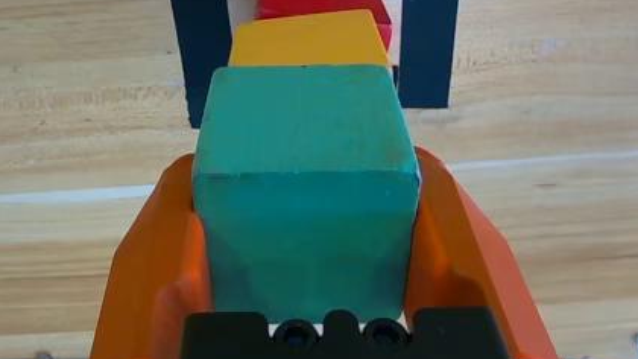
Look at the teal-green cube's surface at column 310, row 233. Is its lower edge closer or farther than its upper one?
farther
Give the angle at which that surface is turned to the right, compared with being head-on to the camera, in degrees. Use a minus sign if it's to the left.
3
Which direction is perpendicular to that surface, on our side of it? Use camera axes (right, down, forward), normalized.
(0.06, 0.58, -0.81)
